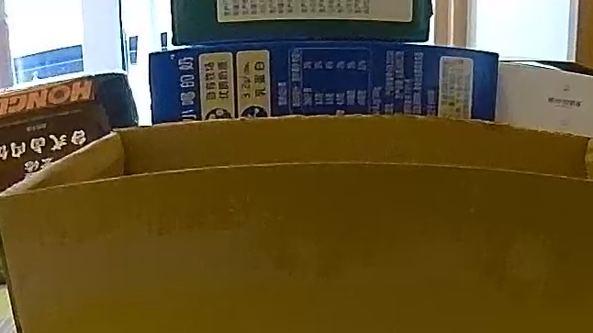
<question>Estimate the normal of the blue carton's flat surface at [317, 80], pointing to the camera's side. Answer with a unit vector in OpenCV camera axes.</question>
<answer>(0.09, 0.14, -0.99)</answer>
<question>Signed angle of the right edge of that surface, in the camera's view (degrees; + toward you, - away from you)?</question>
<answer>-7</answer>
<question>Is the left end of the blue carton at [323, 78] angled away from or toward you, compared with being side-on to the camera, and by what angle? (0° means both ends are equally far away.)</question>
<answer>toward by 8 degrees</answer>
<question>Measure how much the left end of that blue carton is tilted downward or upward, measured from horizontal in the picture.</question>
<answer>0 degrees</answer>
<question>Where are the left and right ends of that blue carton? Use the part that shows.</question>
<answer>[149, 87] and [497, 89]</answer>
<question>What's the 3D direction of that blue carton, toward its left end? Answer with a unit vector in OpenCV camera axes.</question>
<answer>(-1.00, 0.02, -0.09)</answer>
